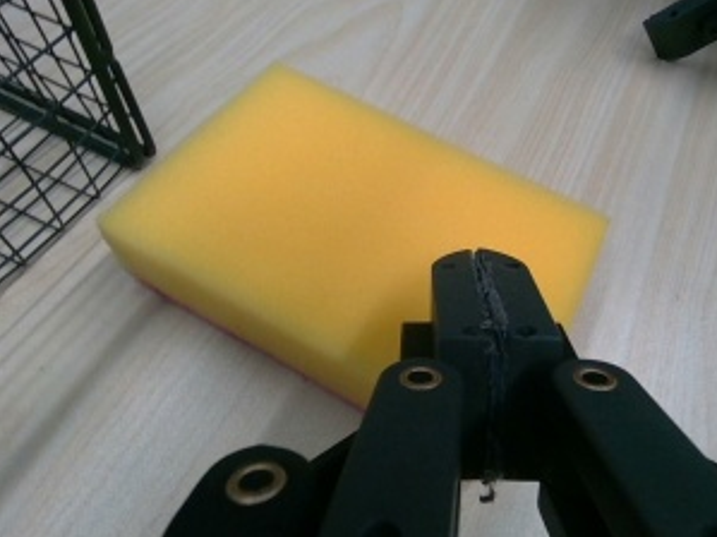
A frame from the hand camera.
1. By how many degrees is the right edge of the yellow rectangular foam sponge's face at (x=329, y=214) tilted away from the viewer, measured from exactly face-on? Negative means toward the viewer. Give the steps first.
Normal (right, down, forward): (0.04, -0.47, -0.88)
Result: 0
